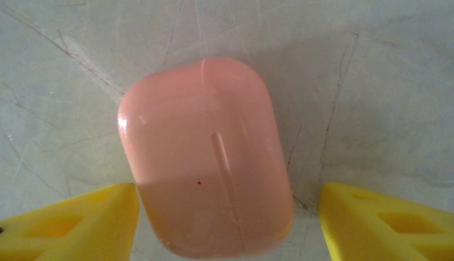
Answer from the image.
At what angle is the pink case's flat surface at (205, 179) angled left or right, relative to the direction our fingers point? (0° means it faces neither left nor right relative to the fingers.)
Left by 9 degrees
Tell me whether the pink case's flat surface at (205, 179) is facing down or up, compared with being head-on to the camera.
Down
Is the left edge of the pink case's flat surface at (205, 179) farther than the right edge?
Yes
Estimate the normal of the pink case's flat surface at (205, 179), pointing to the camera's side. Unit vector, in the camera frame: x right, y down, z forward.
[-0.15, 0.33, -0.93]
